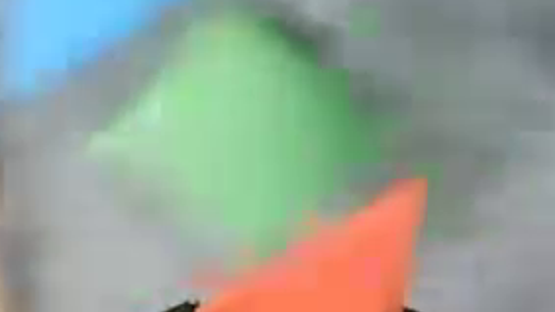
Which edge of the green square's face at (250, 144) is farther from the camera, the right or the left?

Left.

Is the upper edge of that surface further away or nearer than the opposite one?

Nearer.

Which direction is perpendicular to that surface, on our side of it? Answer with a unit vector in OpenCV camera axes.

x=-0.23, y=0.41, z=-0.88

